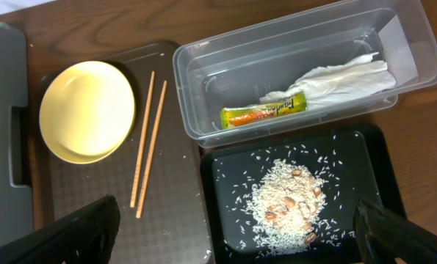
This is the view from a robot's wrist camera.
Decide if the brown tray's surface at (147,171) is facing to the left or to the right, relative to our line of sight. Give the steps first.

Normal (right, down, forward): (-0.20, -0.13, -0.97)
Result: to the left

